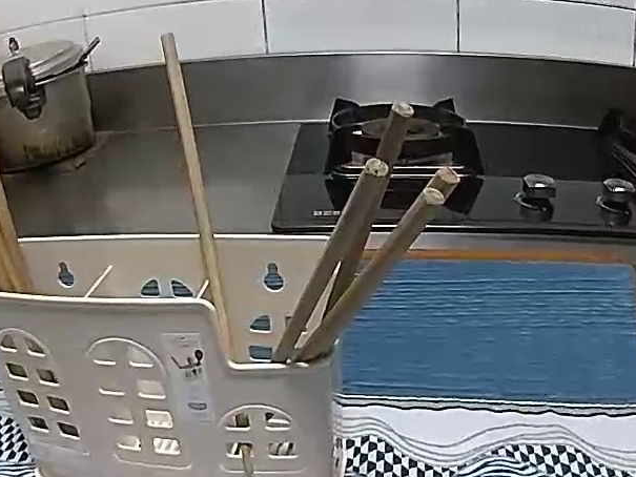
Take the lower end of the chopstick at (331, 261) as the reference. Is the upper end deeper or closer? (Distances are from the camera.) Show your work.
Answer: Ends: upper (387, 162); lower (275, 360)
Axis, lower to upper (right, down, forward): x=0.34, y=-0.66, z=-0.67
Result: closer
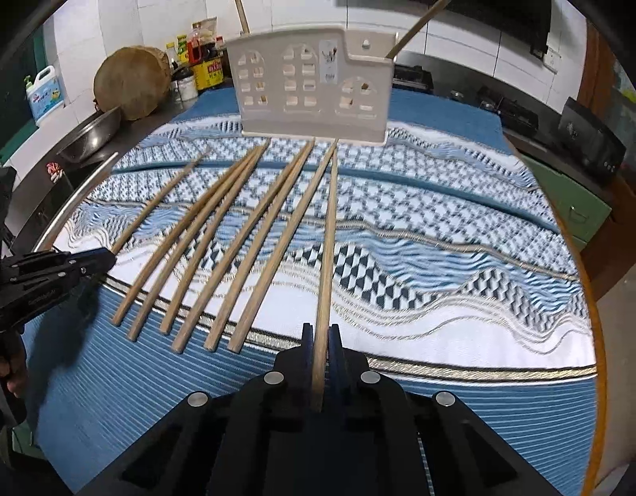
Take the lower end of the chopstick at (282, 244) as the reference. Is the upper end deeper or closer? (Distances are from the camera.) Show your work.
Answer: Ends: upper (337, 141); lower (233, 351)
Axis, lower to upper (right, down, forward): x=0.29, y=-0.75, z=0.60
Result: deeper
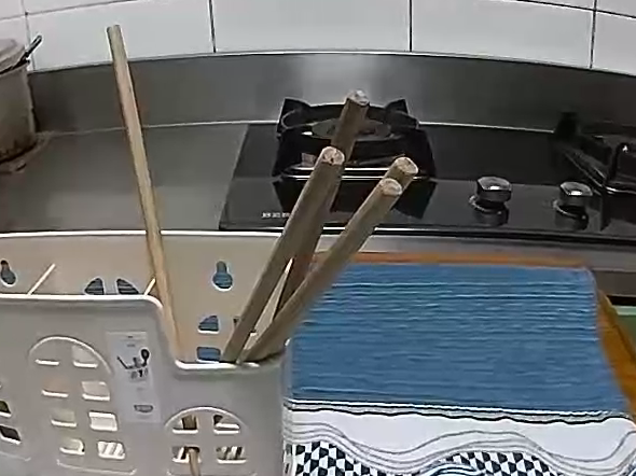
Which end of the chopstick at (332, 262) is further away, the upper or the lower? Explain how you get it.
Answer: Ends: lower (252, 363); upper (411, 161)
Axis, upper to lower (right, down, forward): x=-0.40, y=0.55, z=0.73
Result: the lower end
